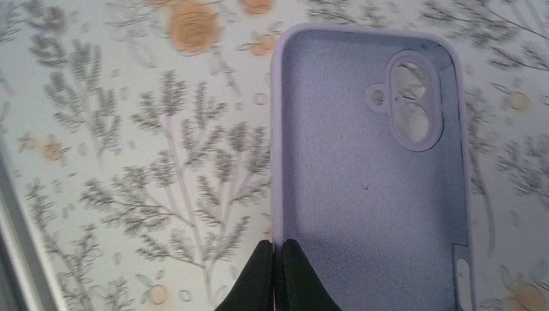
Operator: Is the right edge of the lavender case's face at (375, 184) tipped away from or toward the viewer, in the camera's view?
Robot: away from the viewer
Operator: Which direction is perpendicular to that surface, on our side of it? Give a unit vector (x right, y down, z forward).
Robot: x=0.11, y=-0.17, z=-0.98
